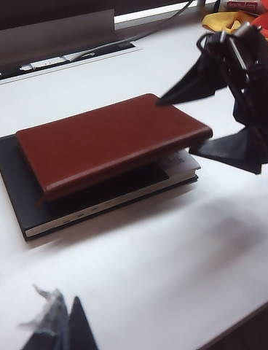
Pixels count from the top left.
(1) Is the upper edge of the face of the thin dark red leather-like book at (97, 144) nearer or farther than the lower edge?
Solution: farther
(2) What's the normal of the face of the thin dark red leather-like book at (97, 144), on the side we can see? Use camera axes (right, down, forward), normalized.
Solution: [0.07, -0.71, -0.70]
